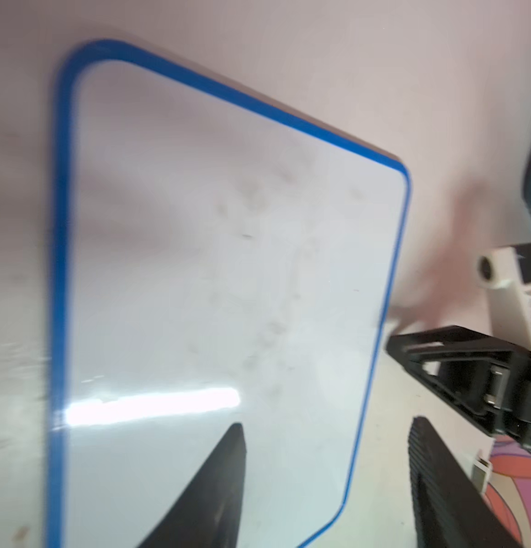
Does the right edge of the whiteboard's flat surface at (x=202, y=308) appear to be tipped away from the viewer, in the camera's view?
Yep.

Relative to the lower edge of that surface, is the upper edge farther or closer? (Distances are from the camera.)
Closer.

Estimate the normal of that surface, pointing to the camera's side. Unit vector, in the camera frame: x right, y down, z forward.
[0.52, 0.25, -0.81]

